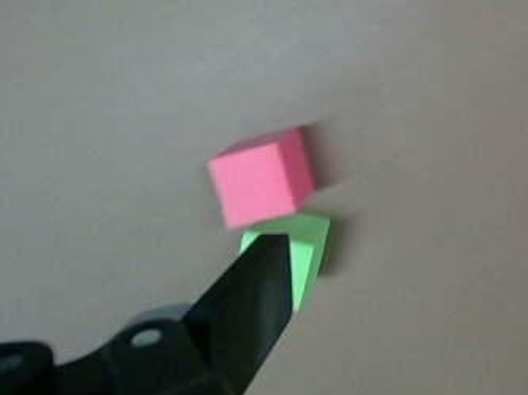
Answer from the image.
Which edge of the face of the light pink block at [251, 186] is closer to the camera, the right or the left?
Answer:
right
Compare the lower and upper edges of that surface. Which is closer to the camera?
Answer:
upper
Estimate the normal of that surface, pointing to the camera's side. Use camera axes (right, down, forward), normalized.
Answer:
[-0.33, 0.31, -0.89]
